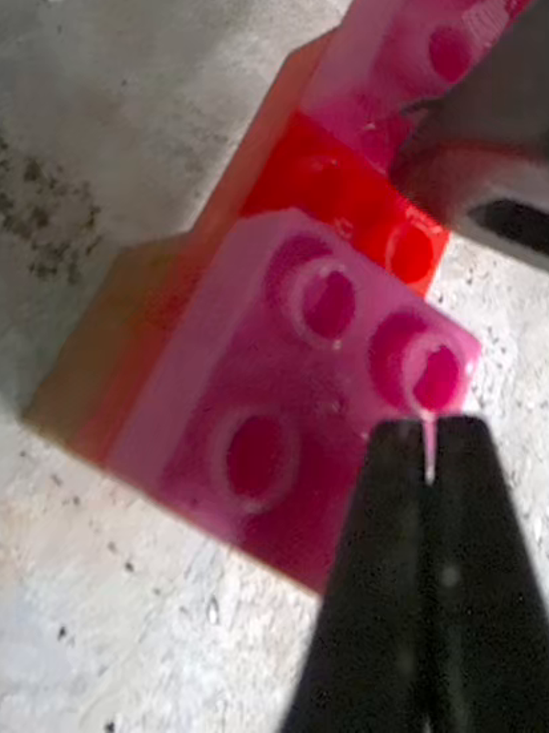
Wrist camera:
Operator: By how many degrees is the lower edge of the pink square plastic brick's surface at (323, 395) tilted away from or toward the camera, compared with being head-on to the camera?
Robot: away from the camera by 10 deg
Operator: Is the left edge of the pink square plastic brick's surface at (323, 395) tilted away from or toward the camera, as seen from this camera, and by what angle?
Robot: toward the camera by 20 deg
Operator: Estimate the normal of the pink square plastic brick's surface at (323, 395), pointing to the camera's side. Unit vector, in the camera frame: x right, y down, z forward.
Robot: x=0.29, y=0.15, z=-0.94
